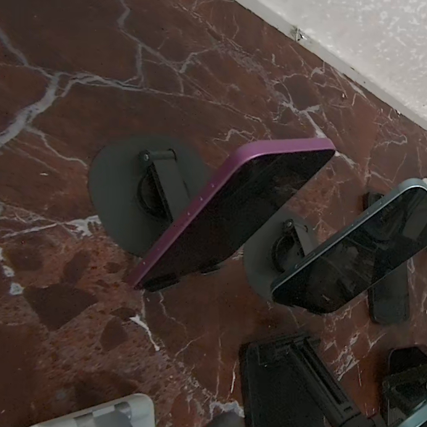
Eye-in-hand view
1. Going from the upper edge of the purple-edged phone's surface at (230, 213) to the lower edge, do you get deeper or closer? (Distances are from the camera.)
deeper
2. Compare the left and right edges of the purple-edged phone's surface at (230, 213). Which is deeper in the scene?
the right edge
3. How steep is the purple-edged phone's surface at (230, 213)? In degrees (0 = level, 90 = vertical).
72°
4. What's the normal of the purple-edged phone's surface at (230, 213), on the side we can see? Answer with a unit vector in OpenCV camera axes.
[0.41, 0.85, -0.34]
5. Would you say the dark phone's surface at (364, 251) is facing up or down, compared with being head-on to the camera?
down
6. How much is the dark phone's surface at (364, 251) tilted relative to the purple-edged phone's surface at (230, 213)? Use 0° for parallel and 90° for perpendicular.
31°
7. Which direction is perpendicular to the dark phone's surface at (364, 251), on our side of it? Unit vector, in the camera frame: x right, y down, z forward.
[0.01, 0.74, -0.67]
